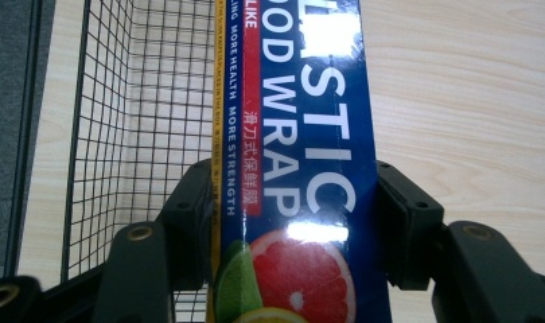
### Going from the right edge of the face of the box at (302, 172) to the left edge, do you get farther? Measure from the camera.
no

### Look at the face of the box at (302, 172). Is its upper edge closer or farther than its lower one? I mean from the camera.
farther

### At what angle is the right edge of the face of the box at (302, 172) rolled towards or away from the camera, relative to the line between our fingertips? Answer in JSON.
{"direction": "away", "degrees": 8}

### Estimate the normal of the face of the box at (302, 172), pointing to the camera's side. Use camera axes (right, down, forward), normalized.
x=0.17, y=-0.26, z=-0.95

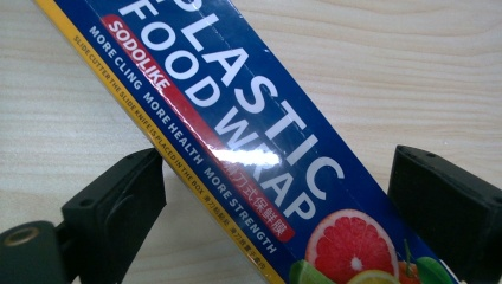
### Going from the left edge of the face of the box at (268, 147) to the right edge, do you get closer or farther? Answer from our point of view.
farther

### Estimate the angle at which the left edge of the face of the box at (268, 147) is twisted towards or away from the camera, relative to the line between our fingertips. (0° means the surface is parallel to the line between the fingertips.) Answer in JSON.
{"direction": "towards", "degrees": 13}

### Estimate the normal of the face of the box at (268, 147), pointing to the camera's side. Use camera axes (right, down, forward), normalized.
x=0.22, y=-0.17, z=-0.96

